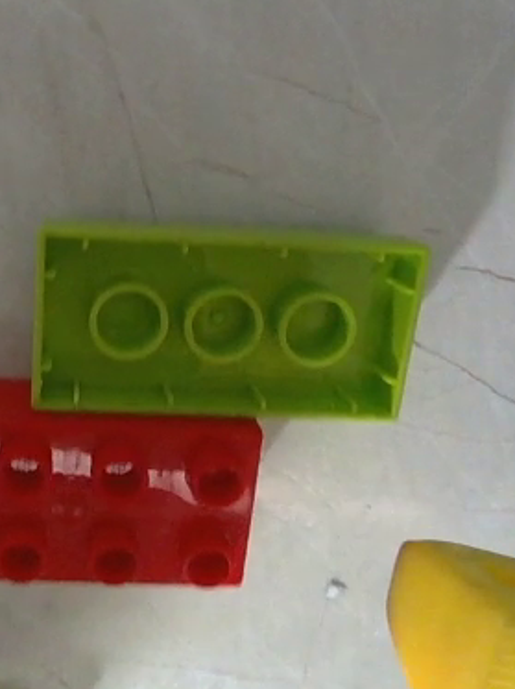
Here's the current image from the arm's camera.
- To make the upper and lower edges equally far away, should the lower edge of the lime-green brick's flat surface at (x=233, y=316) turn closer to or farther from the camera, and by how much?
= Turn it 15° closer to the camera
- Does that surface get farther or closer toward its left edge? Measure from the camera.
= Closer
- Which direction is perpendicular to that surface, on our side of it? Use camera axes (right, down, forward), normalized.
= [0.27, 0.28, -0.92]
